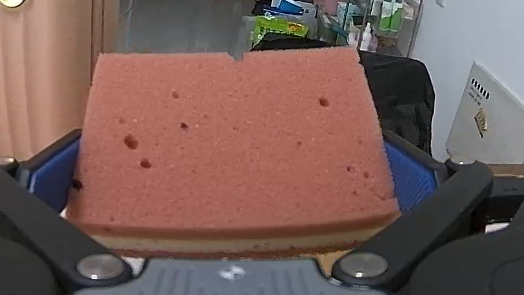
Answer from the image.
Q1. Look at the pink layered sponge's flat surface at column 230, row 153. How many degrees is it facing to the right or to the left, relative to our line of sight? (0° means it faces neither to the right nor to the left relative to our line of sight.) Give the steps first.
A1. Normal (right, down, forward): (0.07, -0.52, -0.85)
Result: 1° right

